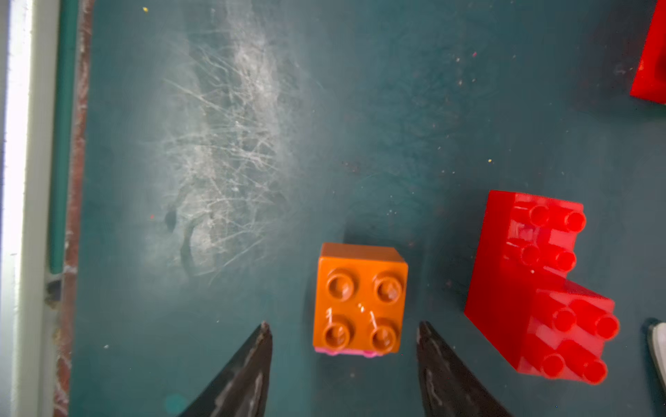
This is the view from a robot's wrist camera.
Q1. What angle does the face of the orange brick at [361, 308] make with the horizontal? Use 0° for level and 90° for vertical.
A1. 4 degrees

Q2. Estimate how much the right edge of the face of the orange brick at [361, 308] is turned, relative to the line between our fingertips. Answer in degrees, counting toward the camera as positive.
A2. -3

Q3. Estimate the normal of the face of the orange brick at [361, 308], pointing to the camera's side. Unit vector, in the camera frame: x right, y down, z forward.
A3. (0.02, 0.03, -1.00)

